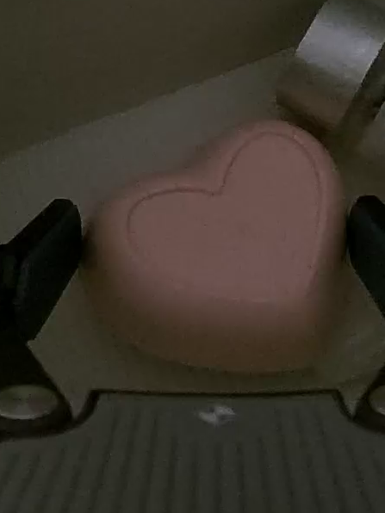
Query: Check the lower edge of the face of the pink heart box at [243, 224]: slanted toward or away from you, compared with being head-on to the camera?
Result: toward
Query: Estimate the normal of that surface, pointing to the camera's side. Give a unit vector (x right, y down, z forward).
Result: (-0.04, -0.34, -0.94)
